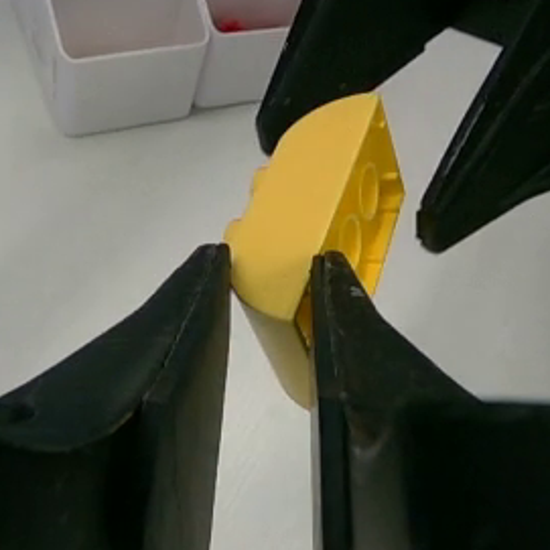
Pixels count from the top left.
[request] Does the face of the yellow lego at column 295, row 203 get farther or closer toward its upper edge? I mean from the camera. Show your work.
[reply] Normal (right, down, forward): (-0.32, -0.60, -0.74)
Result: farther
